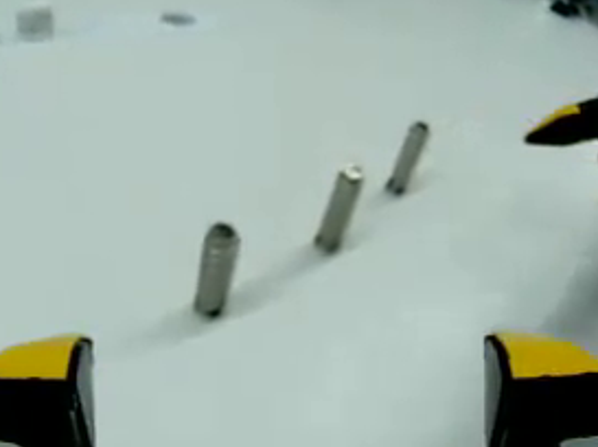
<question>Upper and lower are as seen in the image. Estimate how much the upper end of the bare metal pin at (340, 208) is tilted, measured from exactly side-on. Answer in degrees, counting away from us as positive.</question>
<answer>-39</answer>
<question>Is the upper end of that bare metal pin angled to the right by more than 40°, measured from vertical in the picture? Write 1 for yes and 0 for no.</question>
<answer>0</answer>
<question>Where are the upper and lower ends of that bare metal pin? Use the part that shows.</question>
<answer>(354, 165) and (325, 251)</answer>
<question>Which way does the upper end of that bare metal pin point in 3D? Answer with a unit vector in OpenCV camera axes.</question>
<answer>(0.20, -0.72, -0.66)</answer>
